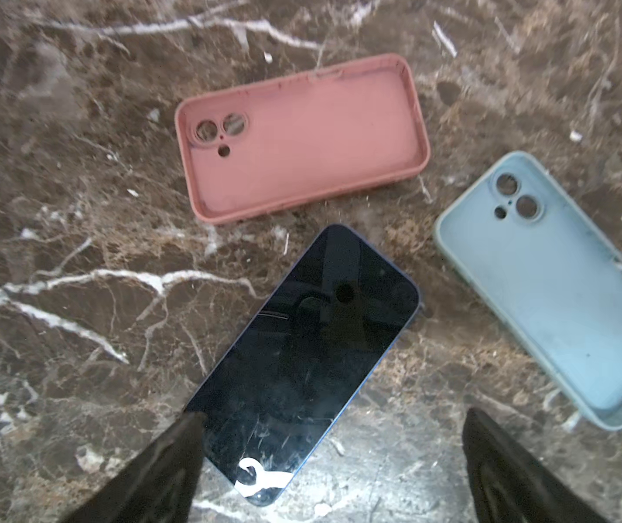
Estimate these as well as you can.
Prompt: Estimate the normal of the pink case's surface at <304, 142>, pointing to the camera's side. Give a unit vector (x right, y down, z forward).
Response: x=-0.07, y=-0.10, z=-0.99

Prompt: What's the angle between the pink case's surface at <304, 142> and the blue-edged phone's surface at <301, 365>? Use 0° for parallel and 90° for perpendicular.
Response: 2 degrees

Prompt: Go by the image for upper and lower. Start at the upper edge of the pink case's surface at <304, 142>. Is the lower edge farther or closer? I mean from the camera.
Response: closer

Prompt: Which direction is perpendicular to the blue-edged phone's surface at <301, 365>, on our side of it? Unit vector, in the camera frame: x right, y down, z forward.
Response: x=-0.09, y=-0.08, z=-0.99

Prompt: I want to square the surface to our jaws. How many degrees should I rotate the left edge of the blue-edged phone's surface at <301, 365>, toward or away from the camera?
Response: turn it 1 degree toward the camera

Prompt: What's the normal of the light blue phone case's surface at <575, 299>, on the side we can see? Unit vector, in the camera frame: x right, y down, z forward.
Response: x=-0.09, y=-0.09, z=-0.99

